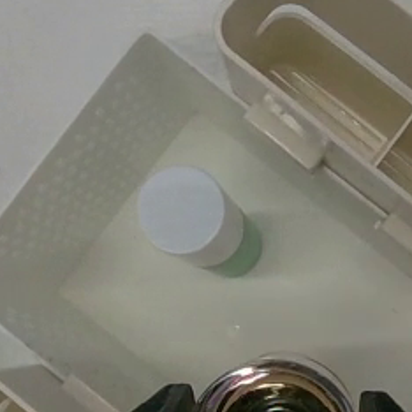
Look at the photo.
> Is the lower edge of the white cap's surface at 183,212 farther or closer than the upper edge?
closer
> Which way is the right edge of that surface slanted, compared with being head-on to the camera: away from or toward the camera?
toward the camera
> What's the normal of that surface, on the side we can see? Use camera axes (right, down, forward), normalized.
(-0.18, -0.16, -0.97)
